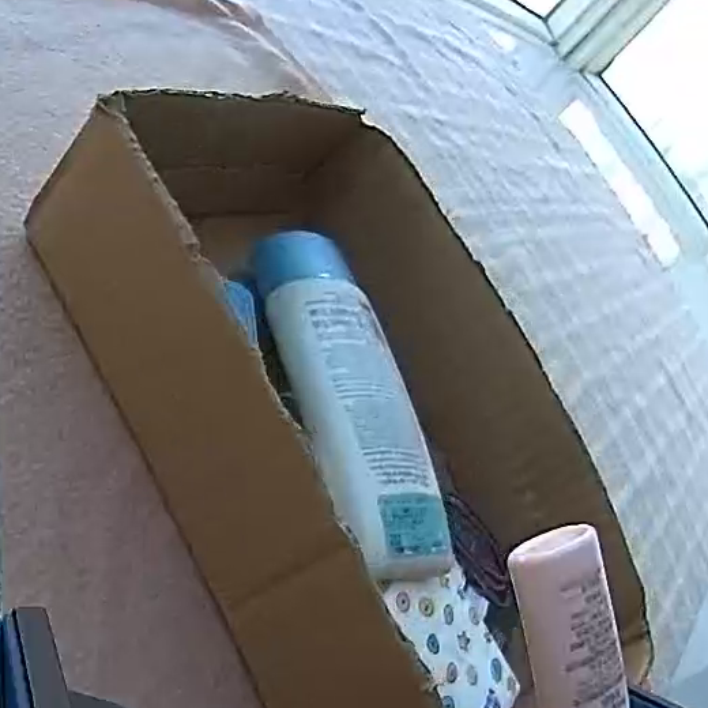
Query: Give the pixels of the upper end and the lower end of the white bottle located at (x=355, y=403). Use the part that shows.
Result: (x=285, y=228) and (x=413, y=582)
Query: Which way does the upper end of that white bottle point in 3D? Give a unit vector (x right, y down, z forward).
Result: [-0.32, -0.78, 0.54]
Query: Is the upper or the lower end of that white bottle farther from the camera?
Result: upper
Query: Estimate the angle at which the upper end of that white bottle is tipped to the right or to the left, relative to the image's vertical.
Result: 20° left
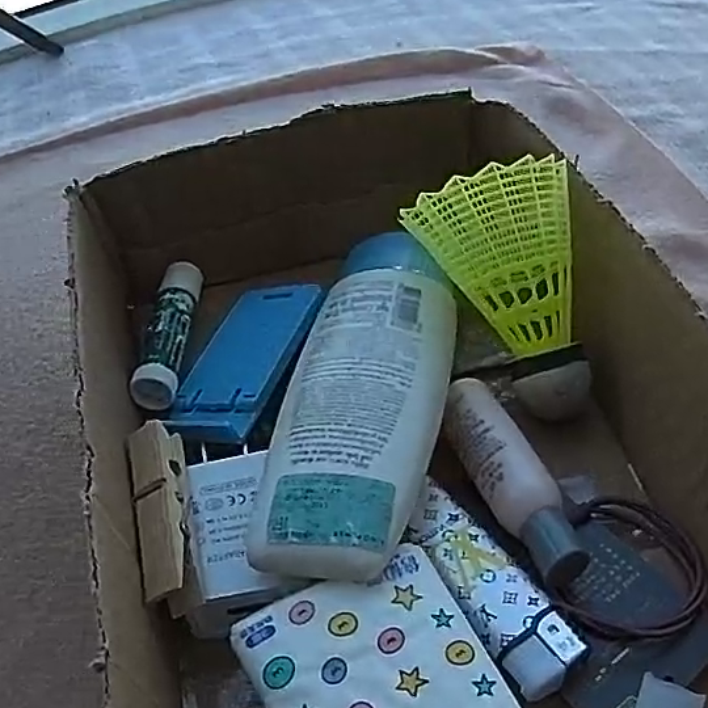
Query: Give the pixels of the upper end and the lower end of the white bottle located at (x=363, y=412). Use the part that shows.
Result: (x=415, y=236) and (x=305, y=586)
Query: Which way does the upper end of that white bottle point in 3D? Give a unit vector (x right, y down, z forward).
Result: [0.23, -0.65, 0.72]
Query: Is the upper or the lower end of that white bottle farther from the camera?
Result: upper
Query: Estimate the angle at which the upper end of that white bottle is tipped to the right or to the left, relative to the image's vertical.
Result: 17° right
